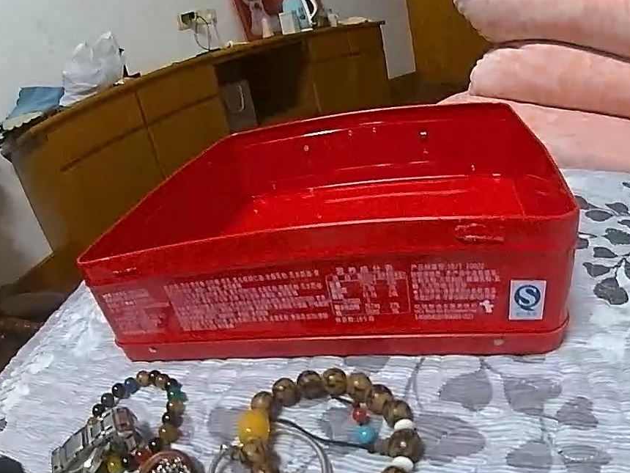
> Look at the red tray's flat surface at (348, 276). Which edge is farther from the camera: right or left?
the left edge
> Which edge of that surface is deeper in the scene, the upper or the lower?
the lower edge
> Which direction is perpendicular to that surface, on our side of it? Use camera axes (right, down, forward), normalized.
[-0.23, 0.46, -0.86]
